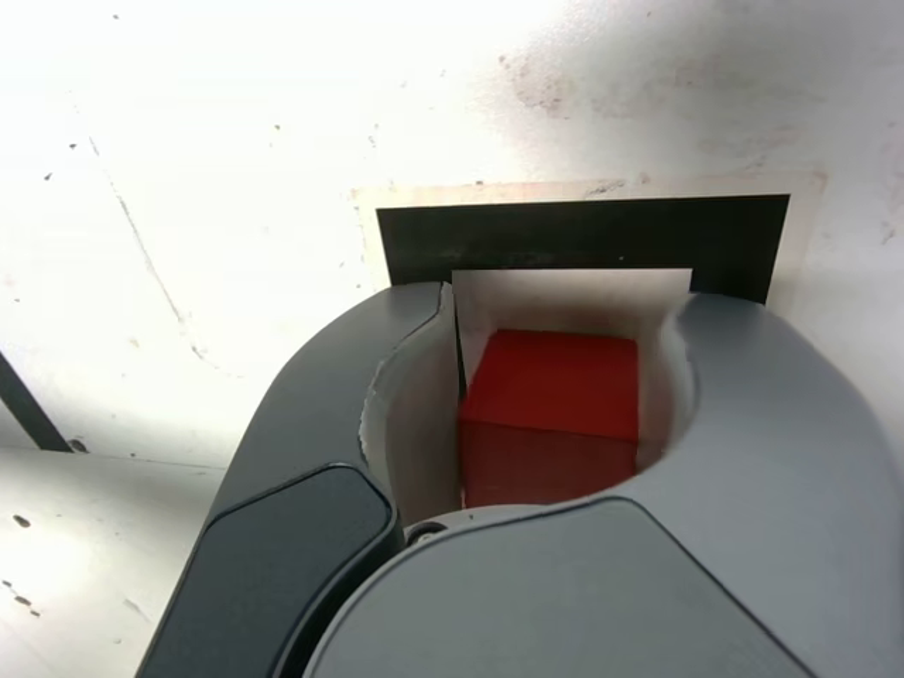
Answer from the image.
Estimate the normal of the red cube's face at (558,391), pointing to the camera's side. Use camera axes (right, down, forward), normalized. x=-0.06, y=-0.82, z=-0.56
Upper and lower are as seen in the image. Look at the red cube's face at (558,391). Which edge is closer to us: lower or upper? Lower.
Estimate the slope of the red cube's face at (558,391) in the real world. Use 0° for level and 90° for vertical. 90 deg.
